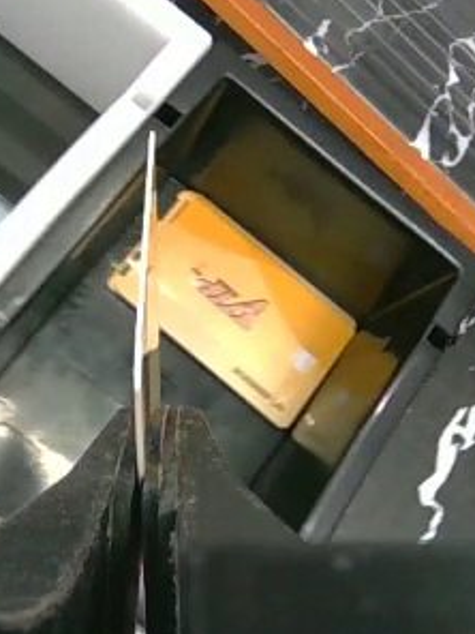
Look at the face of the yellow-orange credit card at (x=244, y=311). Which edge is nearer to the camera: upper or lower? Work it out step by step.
Normal (right, down, forward): x=0.31, y=-0.25, z=-0.92
Result: lower
